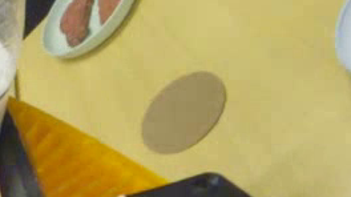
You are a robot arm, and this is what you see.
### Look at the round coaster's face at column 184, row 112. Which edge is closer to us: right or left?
right

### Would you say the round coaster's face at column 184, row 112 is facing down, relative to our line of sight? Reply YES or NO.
NO

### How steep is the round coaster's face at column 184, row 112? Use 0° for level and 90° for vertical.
0 degrees

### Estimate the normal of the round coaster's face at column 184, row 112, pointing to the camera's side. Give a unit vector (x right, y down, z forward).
[-0.56, -0.42, -0.71]

